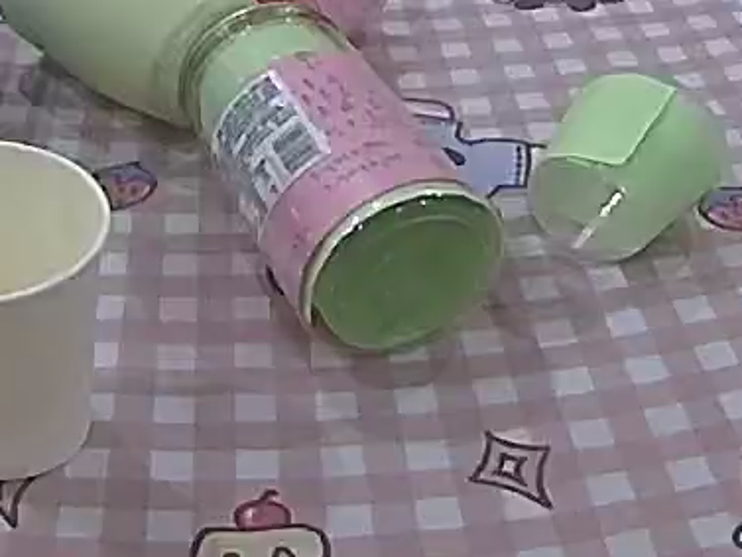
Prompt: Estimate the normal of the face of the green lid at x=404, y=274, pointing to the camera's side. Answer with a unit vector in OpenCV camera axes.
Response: (0.41, 0.60, -0.69)

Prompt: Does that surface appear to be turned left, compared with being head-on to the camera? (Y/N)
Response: N

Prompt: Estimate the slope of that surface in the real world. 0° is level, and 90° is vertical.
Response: 88 deg

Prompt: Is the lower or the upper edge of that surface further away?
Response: the lower edge

